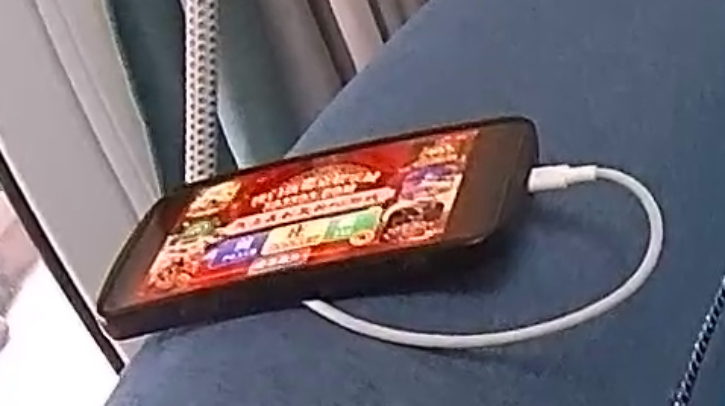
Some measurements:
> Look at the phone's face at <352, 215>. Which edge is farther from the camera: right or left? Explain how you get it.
Normal (right, down, forward): x=-0.30, y=-0.82, z=-0.49
Result: the left edge
